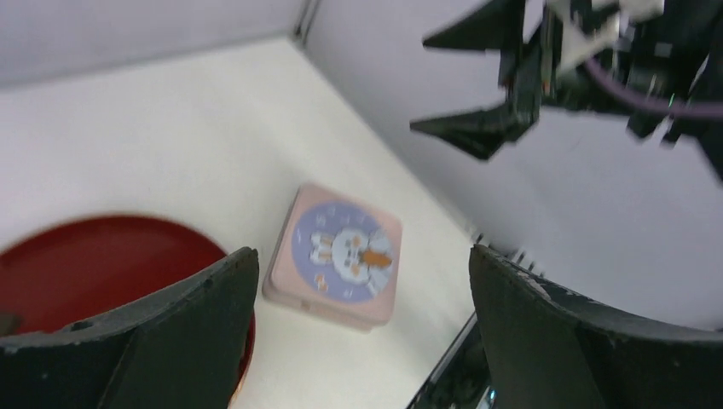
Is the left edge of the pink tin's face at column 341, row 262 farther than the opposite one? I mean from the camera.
no
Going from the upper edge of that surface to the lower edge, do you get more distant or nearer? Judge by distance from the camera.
nearer
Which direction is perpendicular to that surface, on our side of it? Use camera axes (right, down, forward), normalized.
(0.41, -0.49, -0.77)
